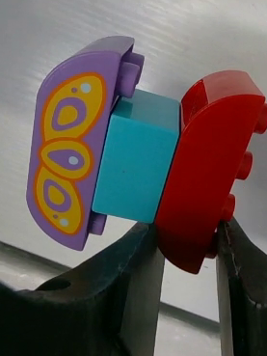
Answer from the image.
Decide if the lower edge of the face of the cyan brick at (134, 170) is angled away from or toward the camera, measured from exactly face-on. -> away from the camera
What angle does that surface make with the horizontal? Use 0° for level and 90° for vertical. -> 13°
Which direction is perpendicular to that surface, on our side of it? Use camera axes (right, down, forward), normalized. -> x=-0.10, y=0.46, z=-0.88
